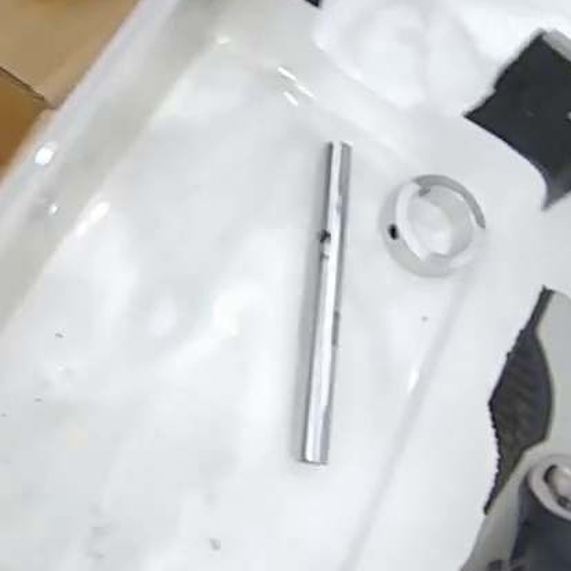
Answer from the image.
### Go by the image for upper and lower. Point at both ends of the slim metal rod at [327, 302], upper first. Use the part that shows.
[339, 142] and [313, 464]

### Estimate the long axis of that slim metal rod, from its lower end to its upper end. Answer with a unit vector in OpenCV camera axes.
(0.10, -0.95, 0.30)

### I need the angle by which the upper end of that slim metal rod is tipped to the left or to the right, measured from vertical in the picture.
5° right

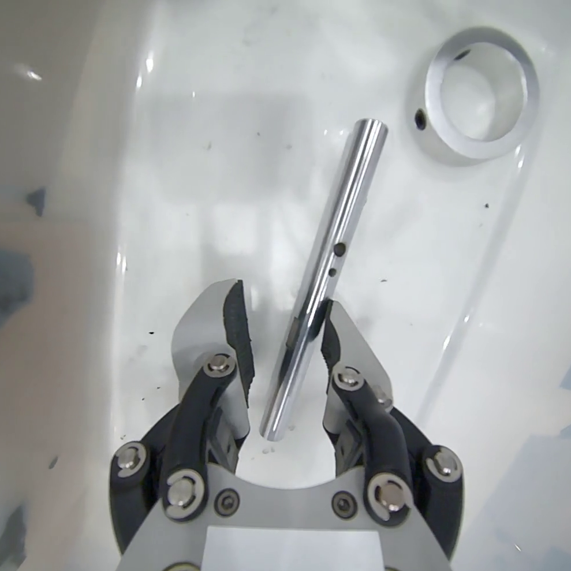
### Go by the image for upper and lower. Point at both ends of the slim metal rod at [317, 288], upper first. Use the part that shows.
[371, 119] and [268, 439]

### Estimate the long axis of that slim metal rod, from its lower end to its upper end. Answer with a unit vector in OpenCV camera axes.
(0.28, -0.95, -0.13)

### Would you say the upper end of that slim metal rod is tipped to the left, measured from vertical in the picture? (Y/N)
N

